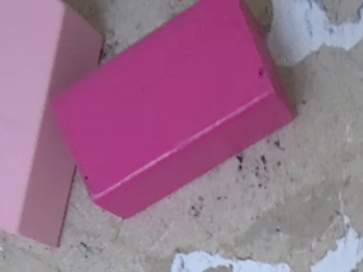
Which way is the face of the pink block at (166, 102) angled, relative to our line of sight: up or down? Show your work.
Normal (right, down, forward): [-0.51, -0.32, -0.80]
Result: up
